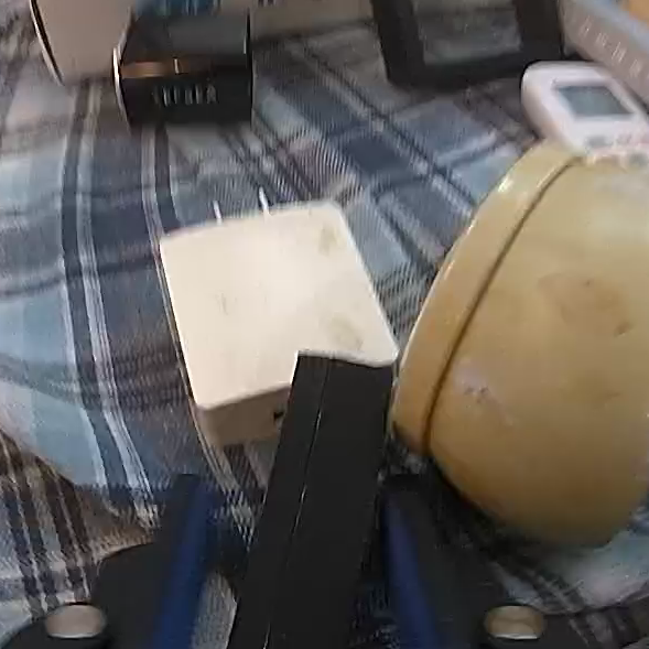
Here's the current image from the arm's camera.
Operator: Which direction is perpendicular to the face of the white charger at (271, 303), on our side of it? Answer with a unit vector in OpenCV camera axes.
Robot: [0.02, -0.56, -0.83]
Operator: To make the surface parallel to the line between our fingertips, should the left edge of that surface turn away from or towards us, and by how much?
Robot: turn it 2 degrees towards us
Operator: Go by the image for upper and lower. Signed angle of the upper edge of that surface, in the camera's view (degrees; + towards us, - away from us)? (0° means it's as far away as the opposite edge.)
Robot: -36
